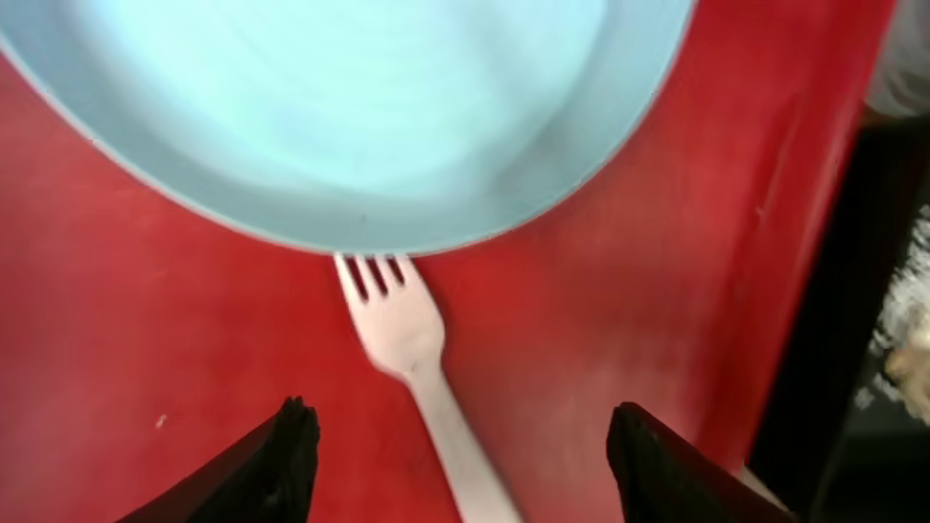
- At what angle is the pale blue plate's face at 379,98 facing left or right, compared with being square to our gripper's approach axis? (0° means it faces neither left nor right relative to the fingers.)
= Right by 16°.
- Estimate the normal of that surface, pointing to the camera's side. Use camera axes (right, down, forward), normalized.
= [0.26, 0.18, -0.95]
